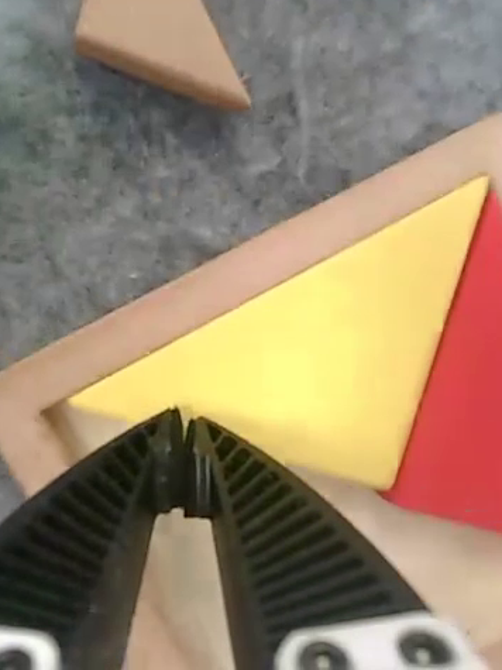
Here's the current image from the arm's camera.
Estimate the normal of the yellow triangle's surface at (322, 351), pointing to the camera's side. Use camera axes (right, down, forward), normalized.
[0.18, 0.08, -0.98]
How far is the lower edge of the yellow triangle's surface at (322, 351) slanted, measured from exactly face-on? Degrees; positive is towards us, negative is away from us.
-6
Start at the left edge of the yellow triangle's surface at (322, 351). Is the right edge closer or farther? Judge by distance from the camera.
Farther
